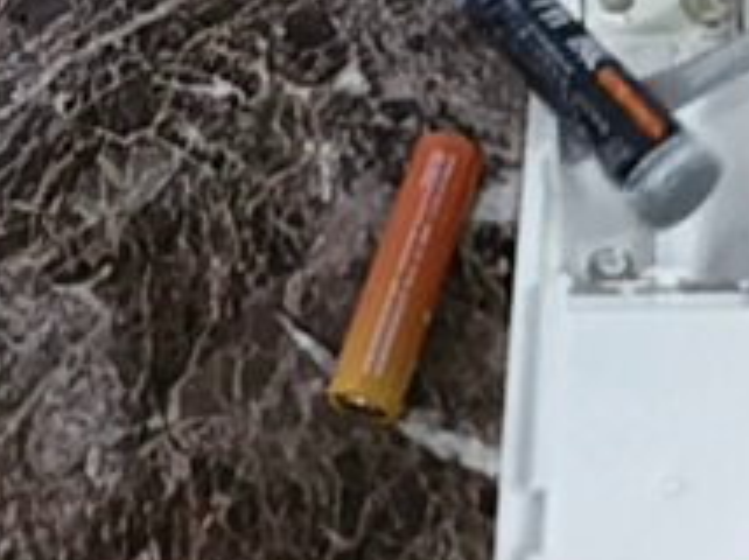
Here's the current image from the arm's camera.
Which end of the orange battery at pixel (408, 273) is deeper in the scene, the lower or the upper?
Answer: The upper end
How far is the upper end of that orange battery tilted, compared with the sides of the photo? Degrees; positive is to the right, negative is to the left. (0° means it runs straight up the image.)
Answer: 19
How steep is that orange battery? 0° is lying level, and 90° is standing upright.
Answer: 1 degree
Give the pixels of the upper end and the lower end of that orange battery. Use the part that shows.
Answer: (456, 134) and (362, 413)
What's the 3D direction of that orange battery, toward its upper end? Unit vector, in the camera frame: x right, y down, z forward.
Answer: [0.31, -0.87, 0.38]
